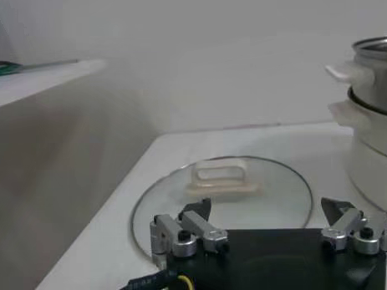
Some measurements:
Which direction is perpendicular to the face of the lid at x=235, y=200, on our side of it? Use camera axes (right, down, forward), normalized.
x=-0.17, y=-0.89, z=-0.42
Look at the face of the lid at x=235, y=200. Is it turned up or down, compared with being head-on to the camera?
up
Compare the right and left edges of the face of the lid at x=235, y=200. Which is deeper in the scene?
left
